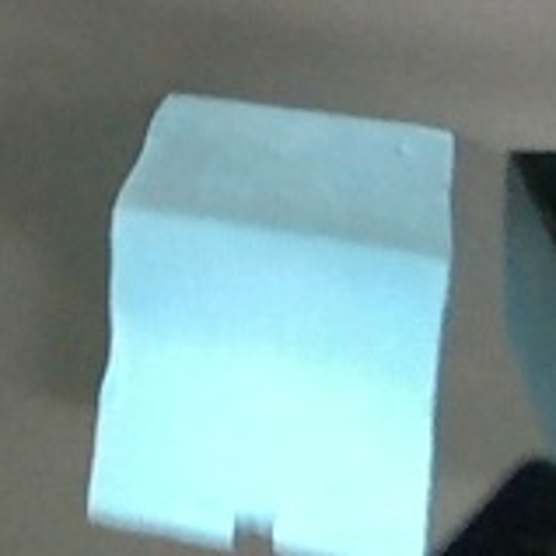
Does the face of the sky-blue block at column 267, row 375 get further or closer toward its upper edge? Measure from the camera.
closer
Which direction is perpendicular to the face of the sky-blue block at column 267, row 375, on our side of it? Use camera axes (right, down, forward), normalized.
[-0.12, 0.43, -0.90]
